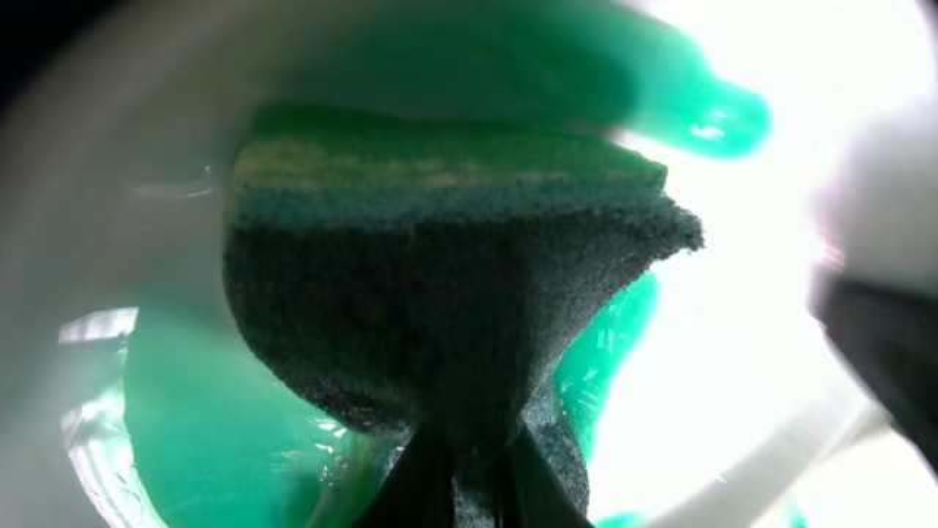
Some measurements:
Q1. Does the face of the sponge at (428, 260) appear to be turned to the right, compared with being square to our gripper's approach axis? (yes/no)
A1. Yes.

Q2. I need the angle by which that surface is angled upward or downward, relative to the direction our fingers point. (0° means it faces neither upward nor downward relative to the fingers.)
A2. 23 degrees upward.

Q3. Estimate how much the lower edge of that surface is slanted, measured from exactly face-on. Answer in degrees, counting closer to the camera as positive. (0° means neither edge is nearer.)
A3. -3

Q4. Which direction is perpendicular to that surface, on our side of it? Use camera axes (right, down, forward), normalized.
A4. (0.18, 0.06, -0.98)

